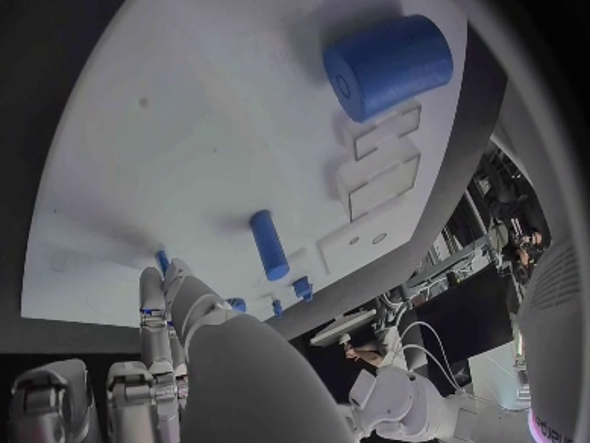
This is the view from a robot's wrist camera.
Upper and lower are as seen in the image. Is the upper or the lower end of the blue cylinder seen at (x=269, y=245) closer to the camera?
Lower.
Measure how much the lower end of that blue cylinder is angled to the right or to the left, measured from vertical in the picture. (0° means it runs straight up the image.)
Right by 20°.
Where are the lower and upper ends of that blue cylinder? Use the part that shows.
(x=280, y=277) and (x=257, y=213)
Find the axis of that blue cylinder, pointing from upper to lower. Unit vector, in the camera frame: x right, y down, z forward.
x=0.40, y=0.74, z=-0.53
